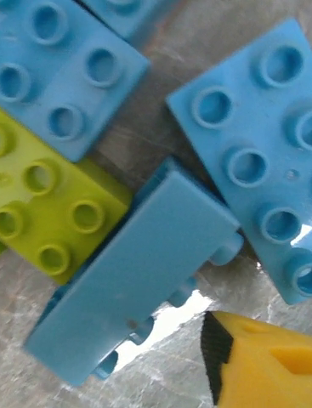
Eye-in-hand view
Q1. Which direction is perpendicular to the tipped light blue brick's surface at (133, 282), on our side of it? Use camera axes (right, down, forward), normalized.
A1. [-0.02, 0.26, -0.97]

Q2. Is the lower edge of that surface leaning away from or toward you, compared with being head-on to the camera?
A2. away from me

